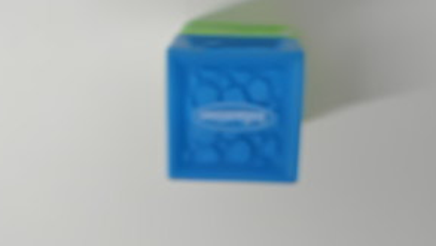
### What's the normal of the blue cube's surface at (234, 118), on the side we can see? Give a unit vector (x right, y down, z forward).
x=0.00, y=0.19, z=-0.98

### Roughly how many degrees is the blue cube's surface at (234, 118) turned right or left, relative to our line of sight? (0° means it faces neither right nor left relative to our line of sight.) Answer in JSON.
{"direction": "right", "degrees": 1}

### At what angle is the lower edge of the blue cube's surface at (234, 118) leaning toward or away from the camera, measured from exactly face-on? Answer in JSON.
{"direction": "away", "degrees": 11}

